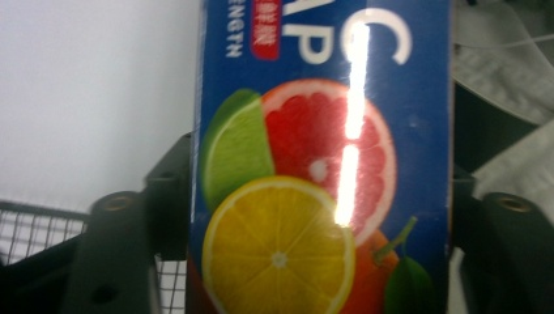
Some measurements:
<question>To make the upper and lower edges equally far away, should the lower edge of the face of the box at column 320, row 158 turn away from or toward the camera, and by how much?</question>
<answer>turn it 4° toward the camera</answer>
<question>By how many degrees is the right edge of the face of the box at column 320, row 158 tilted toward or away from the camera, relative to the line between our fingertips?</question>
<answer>0°</answer>
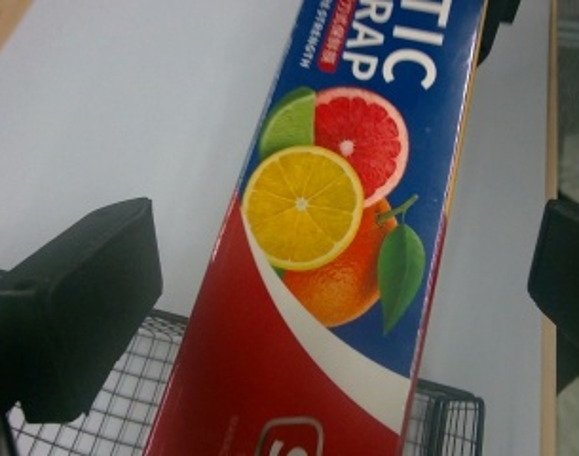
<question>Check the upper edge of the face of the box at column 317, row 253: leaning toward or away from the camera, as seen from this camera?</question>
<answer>away</answer>
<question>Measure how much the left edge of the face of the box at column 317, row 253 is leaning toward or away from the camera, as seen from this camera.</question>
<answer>5° away</answer>
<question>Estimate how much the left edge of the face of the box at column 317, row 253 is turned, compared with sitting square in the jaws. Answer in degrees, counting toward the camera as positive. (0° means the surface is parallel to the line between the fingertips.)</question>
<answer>-5</answer>
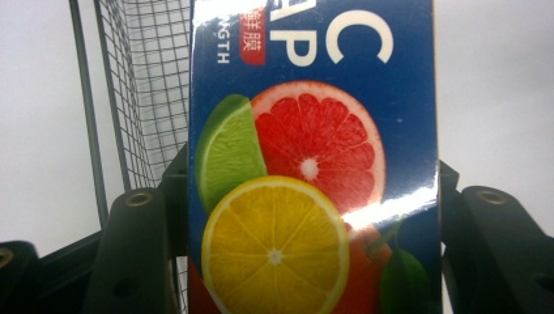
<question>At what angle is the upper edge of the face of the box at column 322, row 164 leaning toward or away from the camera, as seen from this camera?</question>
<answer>5° away</answer>
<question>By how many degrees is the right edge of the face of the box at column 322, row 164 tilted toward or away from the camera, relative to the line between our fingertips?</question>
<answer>3° toward</answer>
